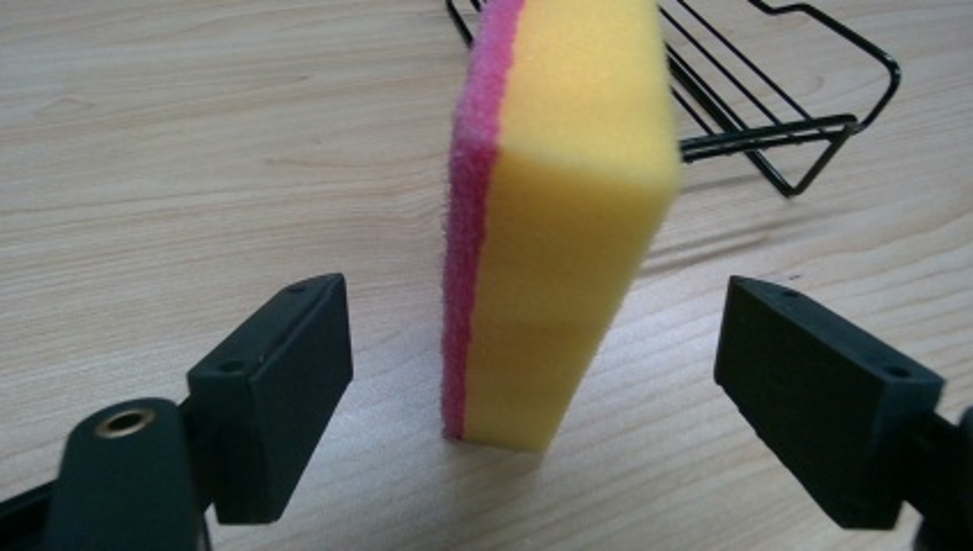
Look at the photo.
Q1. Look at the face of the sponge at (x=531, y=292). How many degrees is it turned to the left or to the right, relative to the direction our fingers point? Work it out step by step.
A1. Normal (right, down, forward): x=-0.14, y=0.79, z=-0.60
Fingers: x=0.00, y=-0.30, z=0.95
Result: left by 10°

